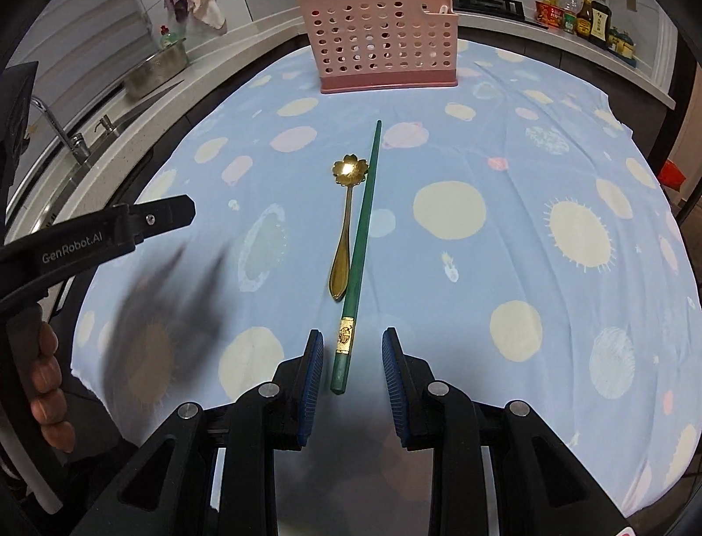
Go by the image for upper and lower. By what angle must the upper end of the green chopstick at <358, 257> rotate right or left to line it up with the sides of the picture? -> Turn it 9° left.
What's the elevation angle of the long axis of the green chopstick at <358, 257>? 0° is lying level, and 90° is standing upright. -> 1°.
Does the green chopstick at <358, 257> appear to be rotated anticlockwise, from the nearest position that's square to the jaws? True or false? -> False.
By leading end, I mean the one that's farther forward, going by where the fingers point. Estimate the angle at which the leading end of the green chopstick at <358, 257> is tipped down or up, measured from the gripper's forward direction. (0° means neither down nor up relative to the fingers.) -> 46° up.
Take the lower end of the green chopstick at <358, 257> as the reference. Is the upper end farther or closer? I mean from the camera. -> Farther.
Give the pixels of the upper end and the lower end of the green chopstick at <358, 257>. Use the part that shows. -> <379, 120> and <336, 394>
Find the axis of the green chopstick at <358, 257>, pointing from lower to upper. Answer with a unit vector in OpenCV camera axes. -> [0.14, -0.86, 0.50]
